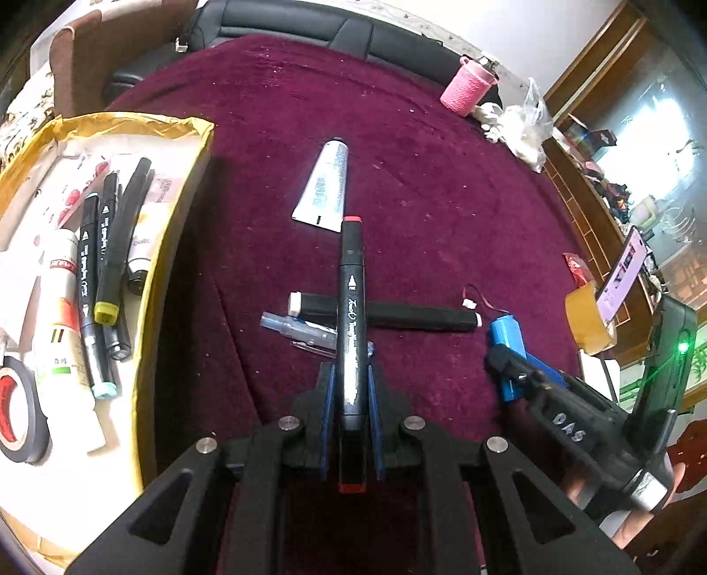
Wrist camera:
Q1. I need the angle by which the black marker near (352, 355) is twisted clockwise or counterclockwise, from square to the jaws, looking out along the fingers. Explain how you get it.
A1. Ends: upper (350, 216); lower (353, 492)
Axis, lower to upper (right, down, forward): [-0.01, -0.90, 0.44]
Fingers: [-0.02, -0.22, 0.97]
Result: Counterclockwise by 1°.

